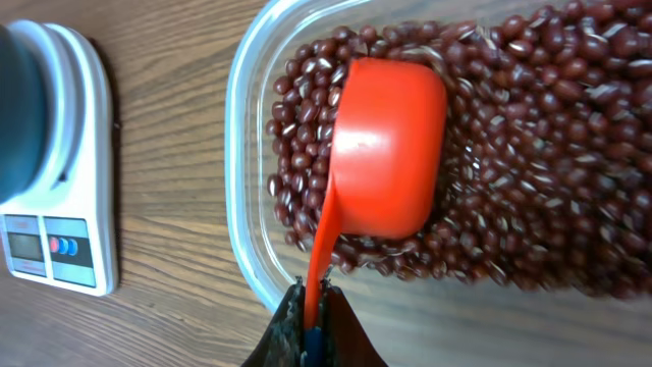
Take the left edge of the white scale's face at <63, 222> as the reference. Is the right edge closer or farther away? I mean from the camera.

closer

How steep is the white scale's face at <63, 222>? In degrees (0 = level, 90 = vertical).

5 deg

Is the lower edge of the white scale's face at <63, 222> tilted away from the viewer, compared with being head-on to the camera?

yep

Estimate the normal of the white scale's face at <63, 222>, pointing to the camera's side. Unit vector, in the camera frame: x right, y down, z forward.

x=-0.43, y=0.09, z=-0.90

